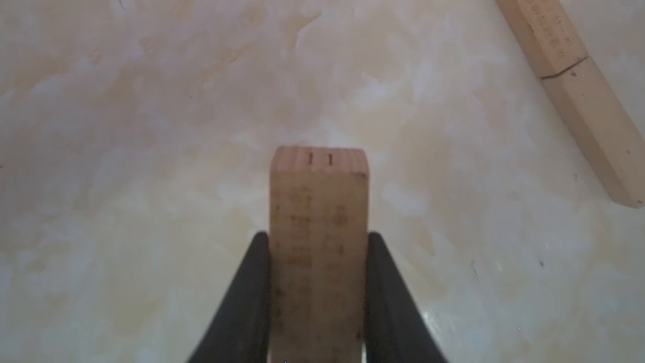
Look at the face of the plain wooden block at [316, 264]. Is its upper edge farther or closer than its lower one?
closer
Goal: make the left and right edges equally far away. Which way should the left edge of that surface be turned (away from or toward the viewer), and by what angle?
turn it toward the viewer by 2 degrees
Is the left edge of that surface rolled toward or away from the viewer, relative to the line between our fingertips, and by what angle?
away by 2 degrees
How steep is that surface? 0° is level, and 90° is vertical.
8 degrees
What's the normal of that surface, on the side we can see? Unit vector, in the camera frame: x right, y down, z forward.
x=-0.02, y=0.27, z=-0.96
